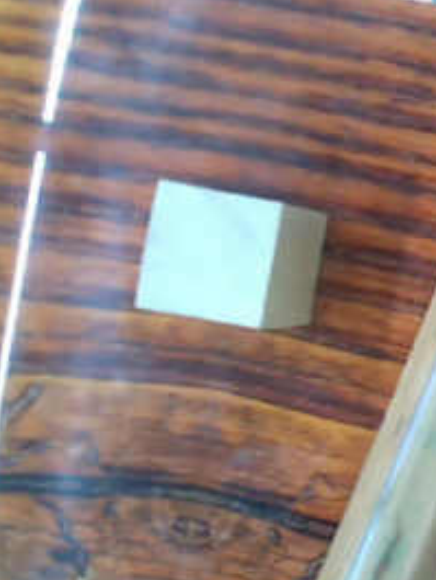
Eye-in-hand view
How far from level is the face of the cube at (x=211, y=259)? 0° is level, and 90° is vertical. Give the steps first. Normal (right, down, forward): [-0.39, -0.01, -0.92]
Up: [-0.39, -0.01, -0.92]
Result: 0°
